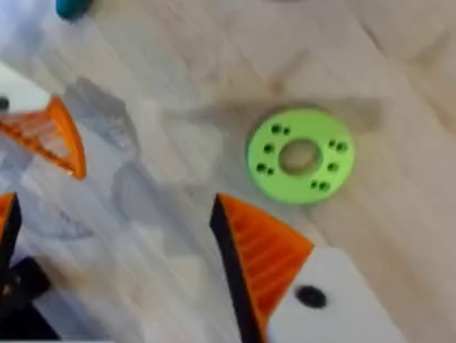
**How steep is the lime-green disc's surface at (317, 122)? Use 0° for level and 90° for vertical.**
1°.

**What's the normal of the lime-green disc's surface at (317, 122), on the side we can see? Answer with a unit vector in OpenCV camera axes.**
x=0.03, y=0.16, z=-0.99

